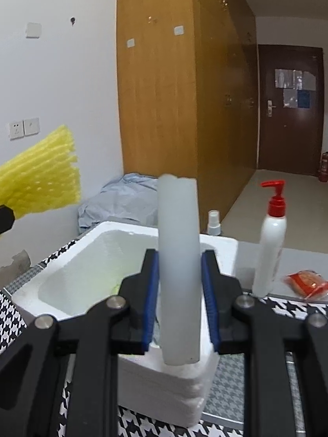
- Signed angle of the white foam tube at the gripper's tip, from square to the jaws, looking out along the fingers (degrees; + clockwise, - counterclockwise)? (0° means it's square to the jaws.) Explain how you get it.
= Ends: upper column 179, row 174; lower column 179, row 365
Axis, lower to upper (right, down, forward): (0.01, -0.98, 0.19)
Fingers: (0.06, -0.35, 0.93)
Result: 0
